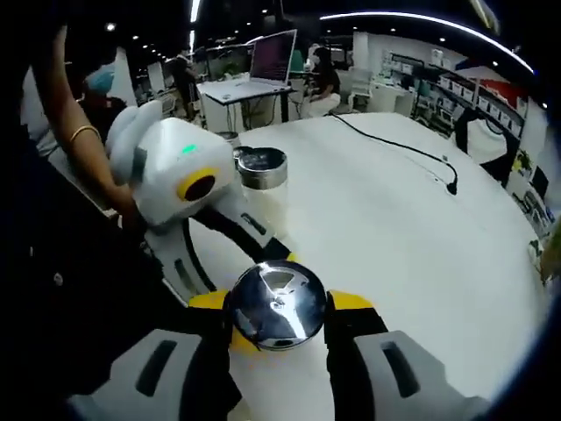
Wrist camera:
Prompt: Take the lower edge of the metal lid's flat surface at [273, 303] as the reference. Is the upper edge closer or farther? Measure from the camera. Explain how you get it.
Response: Normal (right, down, forward): [0.01, -0.62, -0.78]
Result: farther

